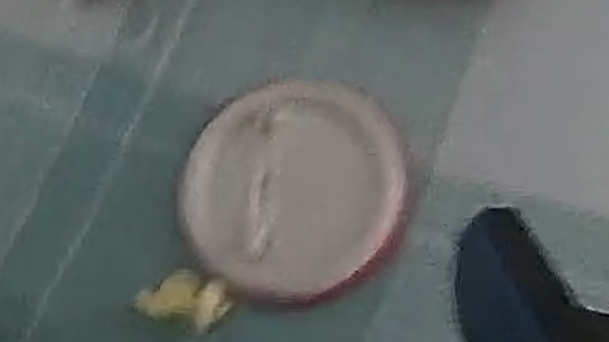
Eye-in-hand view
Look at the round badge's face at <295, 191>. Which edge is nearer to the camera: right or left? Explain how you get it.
Normal (right, down, forward): x=-0.19, y=-0.30, z=-0.93
Result: Right.
